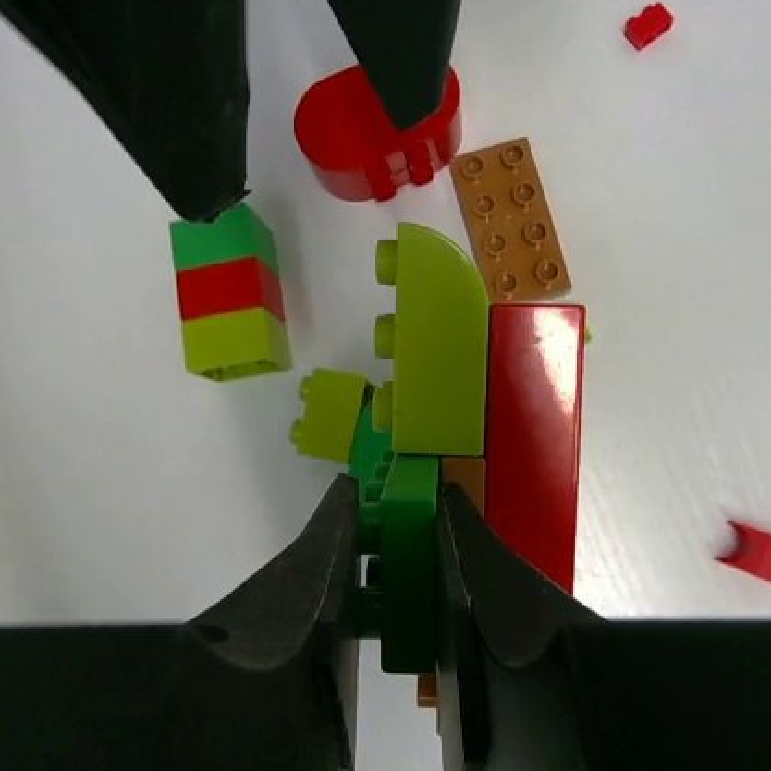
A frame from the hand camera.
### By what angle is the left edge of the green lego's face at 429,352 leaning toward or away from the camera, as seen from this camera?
away by 3°

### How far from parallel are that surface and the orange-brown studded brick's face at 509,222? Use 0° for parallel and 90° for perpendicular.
13°

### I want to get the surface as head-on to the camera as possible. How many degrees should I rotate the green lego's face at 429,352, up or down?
turn it up by 2°

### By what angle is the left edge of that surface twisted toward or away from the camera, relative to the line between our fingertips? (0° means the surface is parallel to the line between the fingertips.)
away by 5°

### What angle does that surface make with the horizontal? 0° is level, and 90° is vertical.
12°

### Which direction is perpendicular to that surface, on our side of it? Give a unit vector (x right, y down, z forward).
[-0.11, 0.09, -0.99]

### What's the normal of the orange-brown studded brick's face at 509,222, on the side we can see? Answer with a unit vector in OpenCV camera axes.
[-0.12, -0.14, -0.98]

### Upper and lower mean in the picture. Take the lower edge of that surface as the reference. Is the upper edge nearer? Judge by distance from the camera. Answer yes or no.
no

